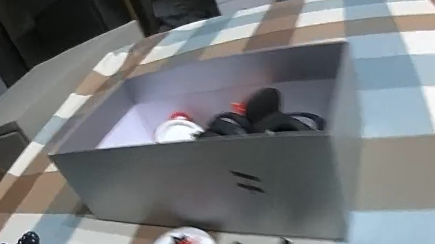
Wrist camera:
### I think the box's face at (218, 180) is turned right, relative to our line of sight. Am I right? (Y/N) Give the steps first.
Normal (right, down, forward): [-0.37, 0.57, -0.74]
Result: N

